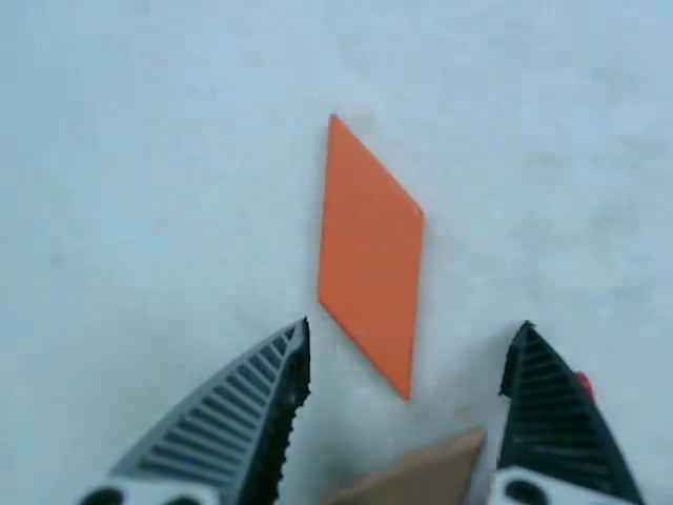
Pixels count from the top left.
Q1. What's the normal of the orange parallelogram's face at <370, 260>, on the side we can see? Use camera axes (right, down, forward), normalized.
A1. [-0.20, 0.00, -0.98]

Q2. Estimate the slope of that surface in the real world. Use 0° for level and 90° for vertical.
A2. 0 degrees

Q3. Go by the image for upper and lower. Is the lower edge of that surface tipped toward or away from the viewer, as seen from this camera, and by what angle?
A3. 1 degree away from the viewer

